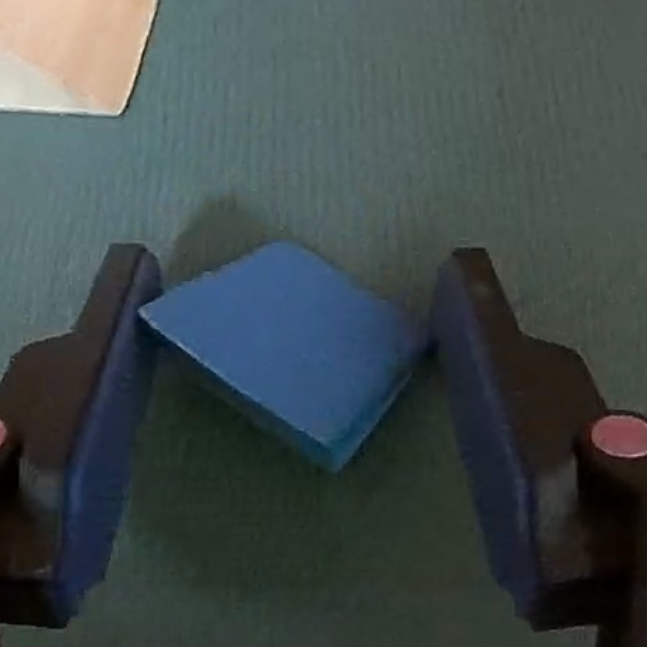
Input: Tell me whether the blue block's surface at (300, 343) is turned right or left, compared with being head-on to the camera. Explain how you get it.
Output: Normal (right, down, forward): (0.20, -0.54, -0.82)
Result: Right
